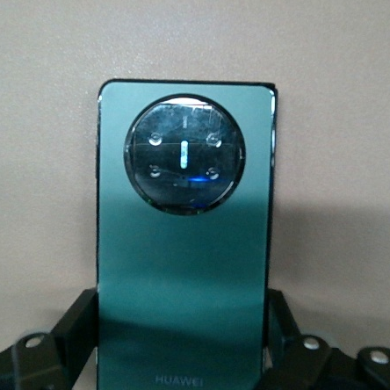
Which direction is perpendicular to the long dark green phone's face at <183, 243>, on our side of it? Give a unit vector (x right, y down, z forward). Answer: [-0.06, 0.10, -0.99]
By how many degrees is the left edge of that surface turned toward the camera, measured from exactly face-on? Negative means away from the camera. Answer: -5
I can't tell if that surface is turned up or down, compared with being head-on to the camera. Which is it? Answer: Down.
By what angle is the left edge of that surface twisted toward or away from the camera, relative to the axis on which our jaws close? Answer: 2 deg away from the camera.
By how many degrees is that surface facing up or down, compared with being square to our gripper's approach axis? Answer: 3 deg up.
